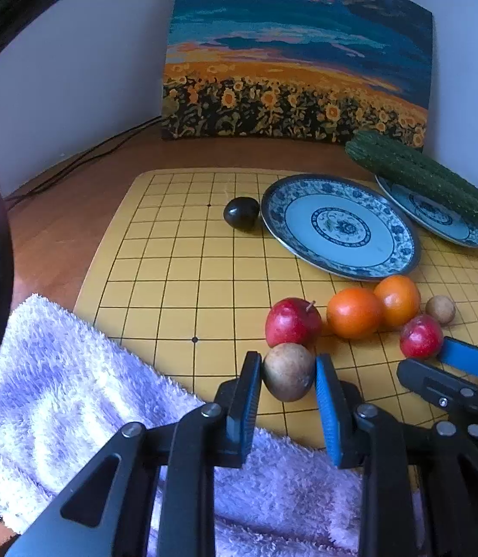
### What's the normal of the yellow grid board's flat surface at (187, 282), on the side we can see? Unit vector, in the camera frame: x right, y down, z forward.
(0.03, -0.65, -0.76)

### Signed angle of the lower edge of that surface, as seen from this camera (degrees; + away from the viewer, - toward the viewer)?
-40

